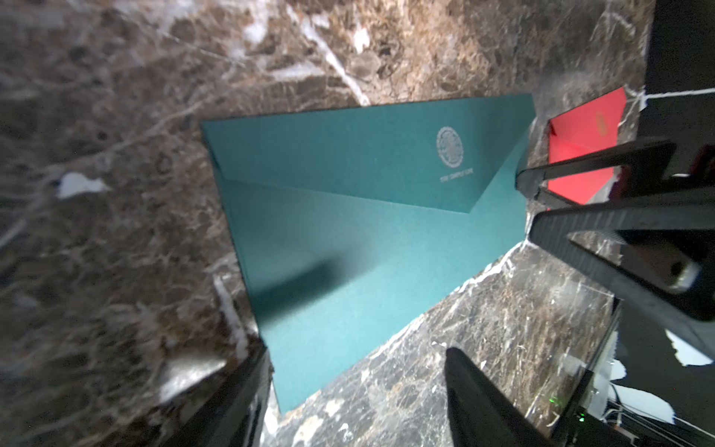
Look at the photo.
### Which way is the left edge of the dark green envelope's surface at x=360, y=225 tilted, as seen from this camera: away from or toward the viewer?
Toward.

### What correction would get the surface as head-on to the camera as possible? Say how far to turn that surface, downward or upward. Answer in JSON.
{"turn": "up", "degrees": 13}

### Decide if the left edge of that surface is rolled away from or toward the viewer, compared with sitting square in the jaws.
Toward.

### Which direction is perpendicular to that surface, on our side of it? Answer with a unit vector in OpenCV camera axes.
x=0.58, y=0.18, z=-0.80

